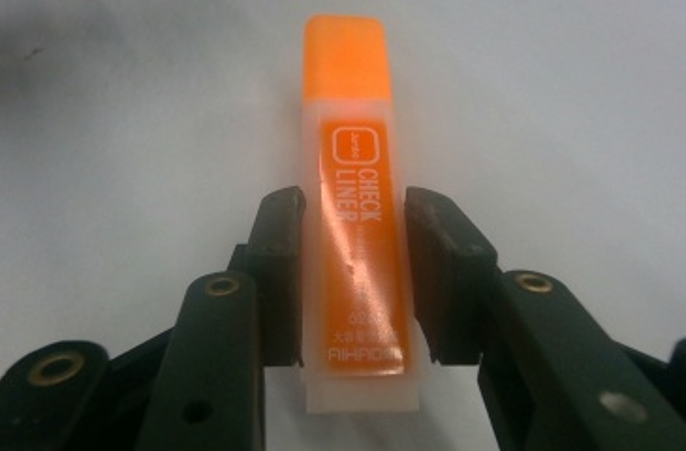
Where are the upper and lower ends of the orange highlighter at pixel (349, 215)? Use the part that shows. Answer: (336, 14) and (361, 412)
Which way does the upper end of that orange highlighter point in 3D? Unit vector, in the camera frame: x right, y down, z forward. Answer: x=-0.05, y=-0.93, z=0.37
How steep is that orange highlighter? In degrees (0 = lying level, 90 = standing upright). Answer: 8 degrees
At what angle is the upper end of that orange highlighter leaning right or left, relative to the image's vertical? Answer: 4 degrees left
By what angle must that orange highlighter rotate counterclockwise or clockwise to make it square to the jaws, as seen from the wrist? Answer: turn it 3 degrees clockwise
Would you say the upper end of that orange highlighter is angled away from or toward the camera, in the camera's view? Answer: away
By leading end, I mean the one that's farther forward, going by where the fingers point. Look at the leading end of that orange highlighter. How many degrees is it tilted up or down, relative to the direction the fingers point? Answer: 50 degrees up
